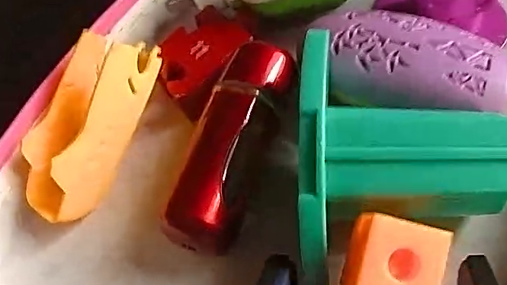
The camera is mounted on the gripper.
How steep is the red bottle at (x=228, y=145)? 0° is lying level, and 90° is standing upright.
4 degrees

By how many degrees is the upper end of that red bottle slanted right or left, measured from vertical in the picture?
19 degrees right

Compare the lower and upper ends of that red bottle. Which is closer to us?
lower

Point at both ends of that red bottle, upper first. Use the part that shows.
(x=267, y=41) and (x=195, y=249)

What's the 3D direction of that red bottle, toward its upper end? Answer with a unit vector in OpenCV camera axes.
[0.29, -0.88, 0.39]

